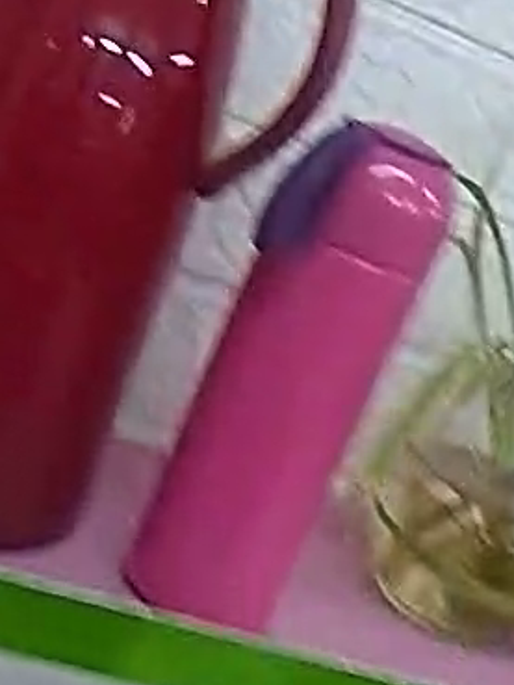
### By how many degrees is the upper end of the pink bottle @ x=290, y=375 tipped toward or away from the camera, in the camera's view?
Toward by 17 degrees.

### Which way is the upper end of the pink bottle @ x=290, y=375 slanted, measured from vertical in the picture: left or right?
Right.

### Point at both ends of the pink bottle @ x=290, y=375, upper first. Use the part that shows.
x=396, y=131 and x=191, y=623

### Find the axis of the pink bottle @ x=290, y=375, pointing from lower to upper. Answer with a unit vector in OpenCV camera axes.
x=0.36, y=-0.89, z=-0.27

